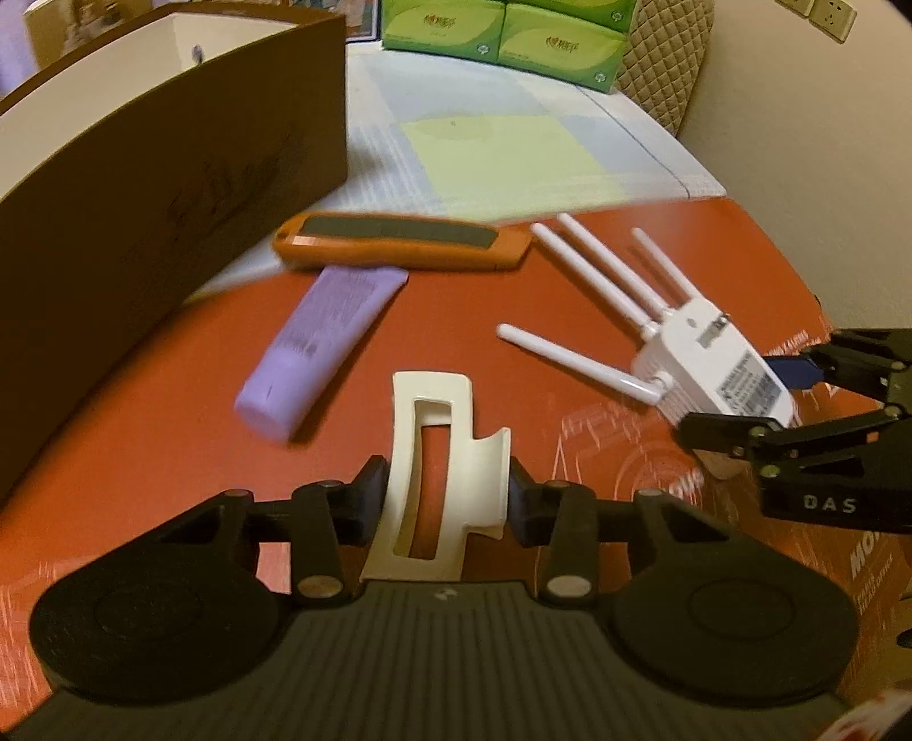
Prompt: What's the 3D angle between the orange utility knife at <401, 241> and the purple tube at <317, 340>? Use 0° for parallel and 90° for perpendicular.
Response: 66 deg

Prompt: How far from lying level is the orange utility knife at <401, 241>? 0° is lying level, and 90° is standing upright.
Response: 5 deg

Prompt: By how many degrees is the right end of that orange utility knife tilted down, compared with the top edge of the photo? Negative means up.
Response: 3

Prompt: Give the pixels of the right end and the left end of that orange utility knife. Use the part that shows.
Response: <530, 252> and <272, 238>

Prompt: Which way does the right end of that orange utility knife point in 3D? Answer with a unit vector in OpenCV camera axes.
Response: x=0.97, y=0.01, z=0.23

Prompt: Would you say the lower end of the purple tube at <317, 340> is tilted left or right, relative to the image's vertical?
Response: Left

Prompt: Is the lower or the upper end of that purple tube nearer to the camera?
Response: Lower

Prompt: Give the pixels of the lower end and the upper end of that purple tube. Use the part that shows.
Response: <254, 430> and <383, 253>

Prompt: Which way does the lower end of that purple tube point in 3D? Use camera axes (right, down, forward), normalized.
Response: x=-0.27, y=0.69, z=-0.67

